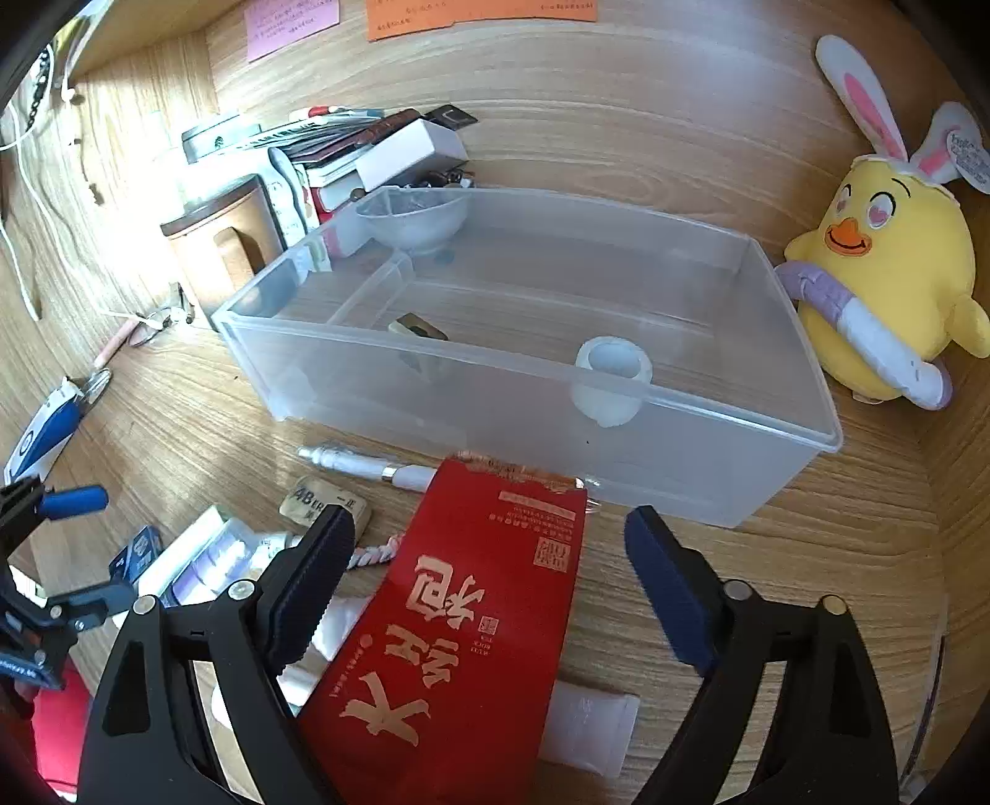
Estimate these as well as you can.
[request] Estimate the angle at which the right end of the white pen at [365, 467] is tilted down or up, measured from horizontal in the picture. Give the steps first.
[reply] Ends: right [434, 482]; left [298, 450]
Result: Down by 14 degrees
